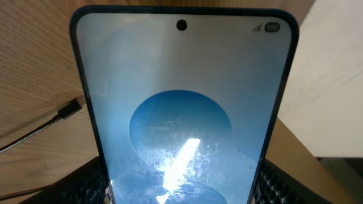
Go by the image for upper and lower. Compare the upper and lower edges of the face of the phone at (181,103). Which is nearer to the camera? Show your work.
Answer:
Normal (right, down, forward): [-0.05, 0.41, -0.91]
Result: upper
